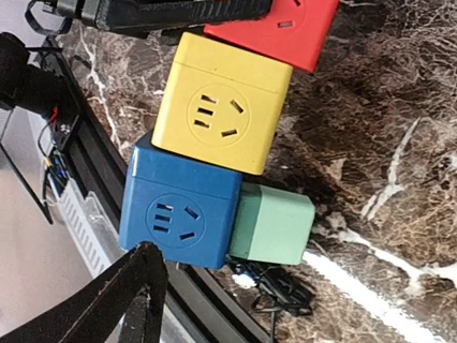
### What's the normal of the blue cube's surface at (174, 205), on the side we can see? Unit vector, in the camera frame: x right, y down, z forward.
(0.05, 0.22, -0.97)

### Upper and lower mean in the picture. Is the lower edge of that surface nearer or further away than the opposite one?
further away

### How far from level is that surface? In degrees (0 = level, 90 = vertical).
47°

